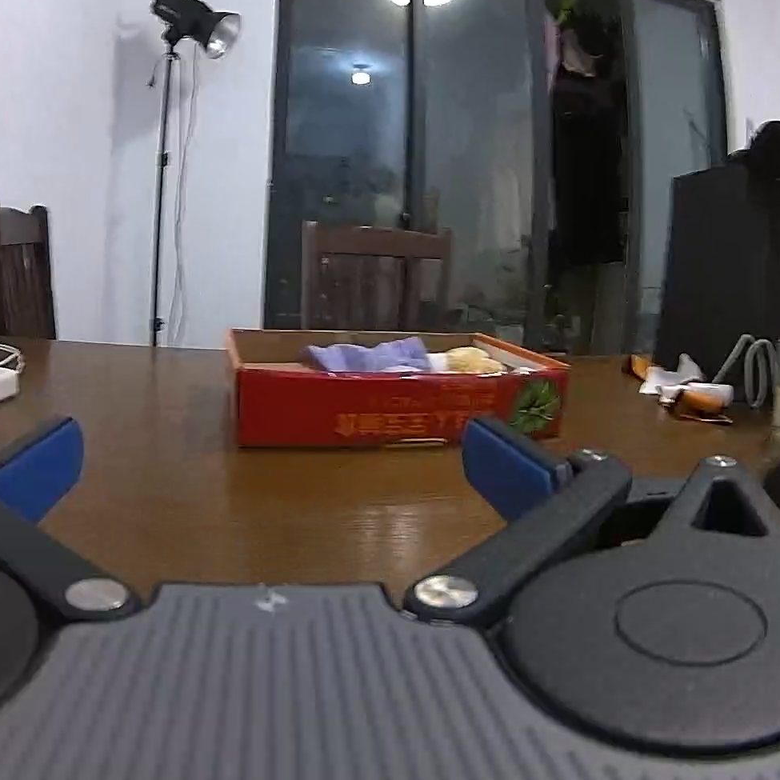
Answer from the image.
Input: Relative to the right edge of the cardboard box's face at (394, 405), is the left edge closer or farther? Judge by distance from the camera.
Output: closer
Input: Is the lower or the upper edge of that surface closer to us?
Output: upper
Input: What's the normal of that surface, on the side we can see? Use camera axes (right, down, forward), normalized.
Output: x=0.28, y=0.29, z=-0.92
